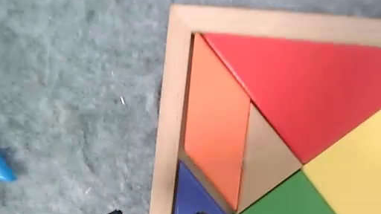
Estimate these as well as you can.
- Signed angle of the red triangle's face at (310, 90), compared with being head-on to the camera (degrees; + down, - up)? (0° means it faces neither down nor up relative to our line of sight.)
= -3
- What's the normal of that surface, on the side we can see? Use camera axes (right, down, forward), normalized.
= x=0.03, y=-0.01, z=-1.00
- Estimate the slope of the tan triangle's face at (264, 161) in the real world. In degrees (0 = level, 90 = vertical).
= 2 degrees
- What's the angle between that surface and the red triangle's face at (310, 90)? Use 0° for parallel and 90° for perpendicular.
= 2 degrees
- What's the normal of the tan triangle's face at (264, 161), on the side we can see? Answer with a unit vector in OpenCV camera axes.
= x=0.00, y=-0.02, z=-1.00
